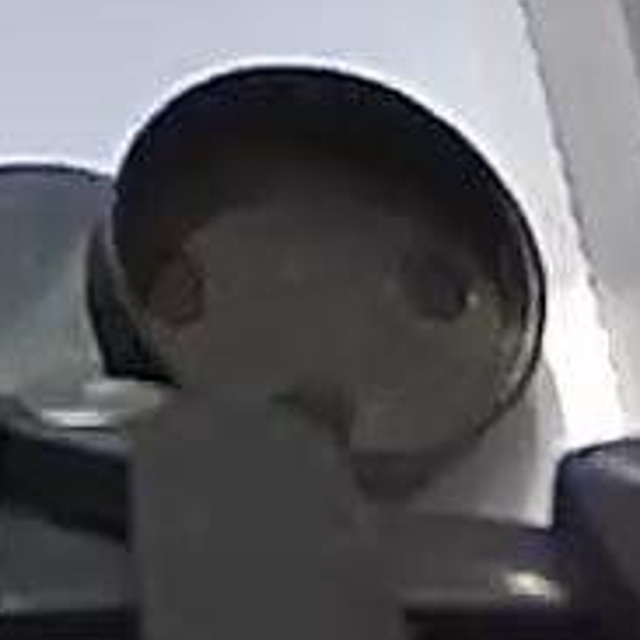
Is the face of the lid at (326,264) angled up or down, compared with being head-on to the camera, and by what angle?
up by 22°
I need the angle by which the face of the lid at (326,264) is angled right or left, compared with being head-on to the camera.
right by 13°
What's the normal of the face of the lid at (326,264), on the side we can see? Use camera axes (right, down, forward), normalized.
(0.21, -0.35, -0.91)
